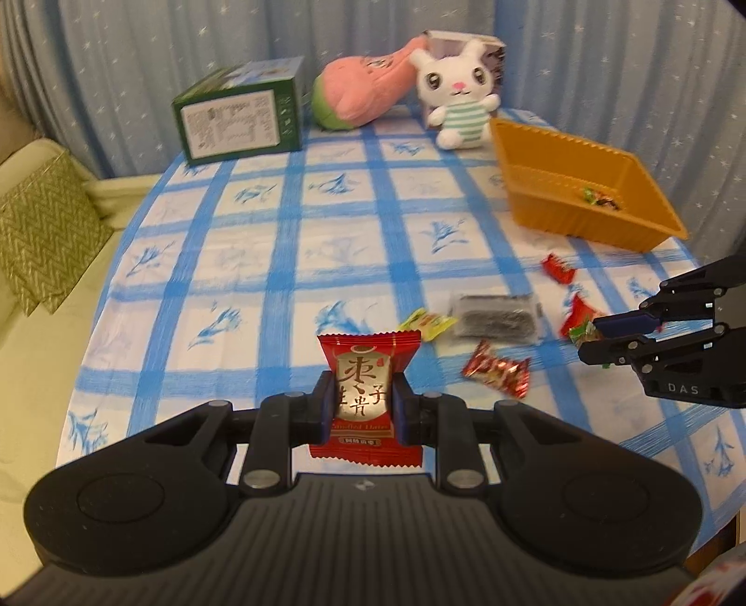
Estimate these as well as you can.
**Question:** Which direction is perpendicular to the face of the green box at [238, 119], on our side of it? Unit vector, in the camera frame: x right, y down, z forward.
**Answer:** x=0.12, y=0.72, z=-0.68

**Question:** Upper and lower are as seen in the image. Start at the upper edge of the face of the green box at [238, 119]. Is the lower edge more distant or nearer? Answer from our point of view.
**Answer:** more distant

